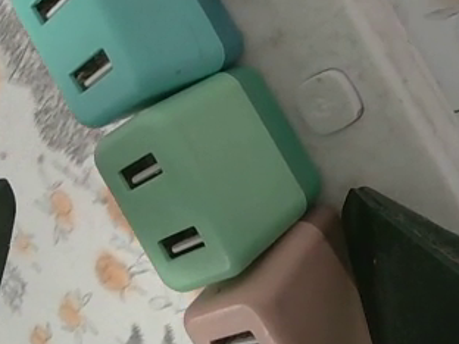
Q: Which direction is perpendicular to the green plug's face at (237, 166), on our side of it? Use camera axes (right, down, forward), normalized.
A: [0.66, -0.26, -0.71]
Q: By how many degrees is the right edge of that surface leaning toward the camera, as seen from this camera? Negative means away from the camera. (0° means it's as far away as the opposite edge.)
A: -44
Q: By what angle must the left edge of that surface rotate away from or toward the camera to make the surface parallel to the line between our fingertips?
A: Turn it away from the camera by 37°.
